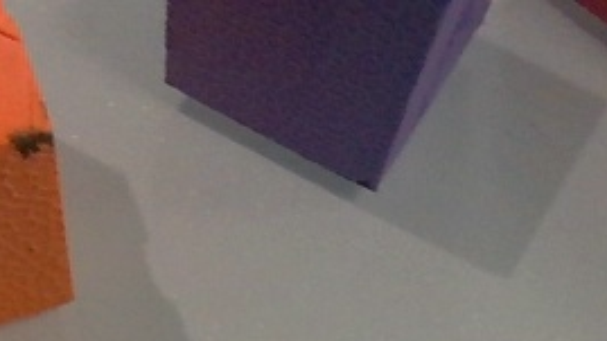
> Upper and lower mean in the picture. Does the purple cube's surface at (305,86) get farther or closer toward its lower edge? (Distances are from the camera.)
farther
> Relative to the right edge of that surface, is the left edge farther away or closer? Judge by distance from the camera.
farther away
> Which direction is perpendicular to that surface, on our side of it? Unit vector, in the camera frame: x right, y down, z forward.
(-0.44, 0.71, -0.56)
